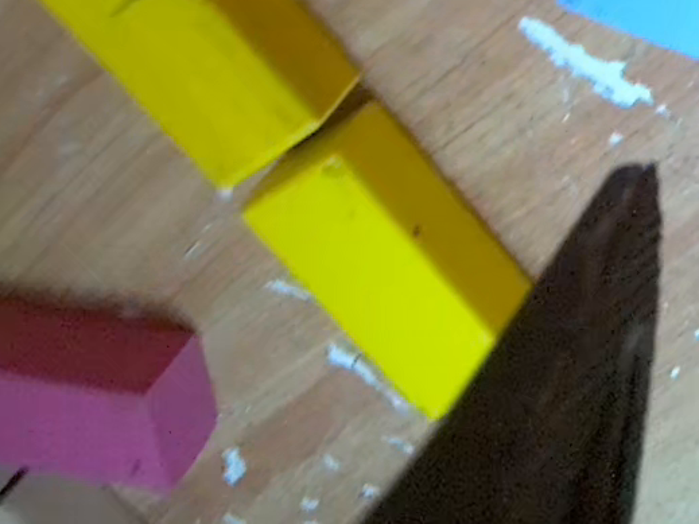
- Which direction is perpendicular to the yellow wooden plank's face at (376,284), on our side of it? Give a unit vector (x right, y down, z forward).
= [-0.46, 0.67, -0.58]
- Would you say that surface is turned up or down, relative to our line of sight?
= Down
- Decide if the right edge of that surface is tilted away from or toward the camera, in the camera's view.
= Toward the camera
